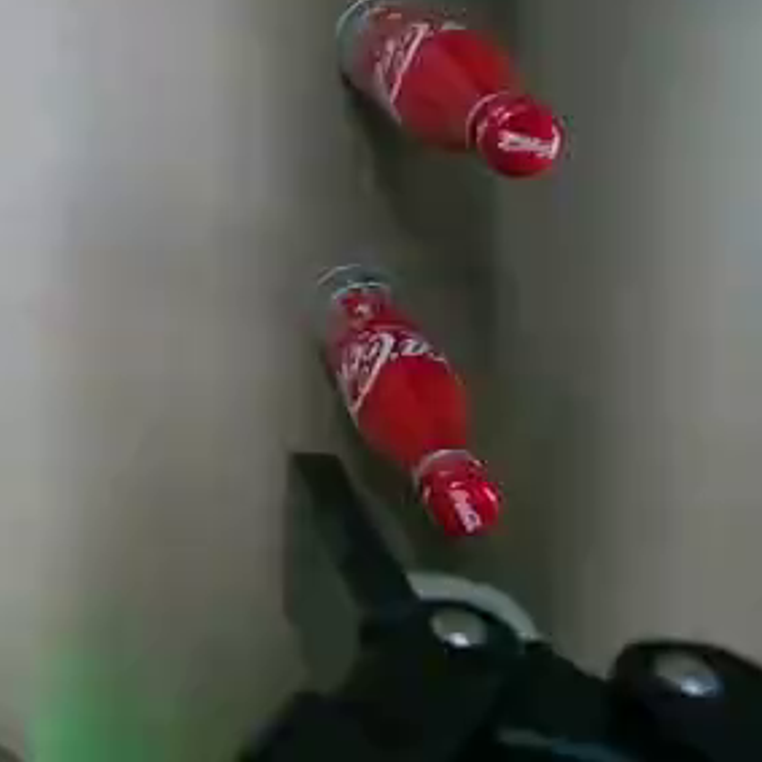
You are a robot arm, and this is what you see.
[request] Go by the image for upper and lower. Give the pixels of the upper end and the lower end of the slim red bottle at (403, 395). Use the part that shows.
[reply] (333, 270) and (480, 533)
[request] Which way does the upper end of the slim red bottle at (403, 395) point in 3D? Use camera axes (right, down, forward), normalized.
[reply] (-0.29, -0.57, 0.77)
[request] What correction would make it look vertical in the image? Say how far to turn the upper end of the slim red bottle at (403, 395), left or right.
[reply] turn it right by 29°
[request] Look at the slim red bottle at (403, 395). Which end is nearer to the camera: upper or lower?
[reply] the lower end
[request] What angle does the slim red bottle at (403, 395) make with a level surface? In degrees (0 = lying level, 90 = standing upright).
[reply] 82°
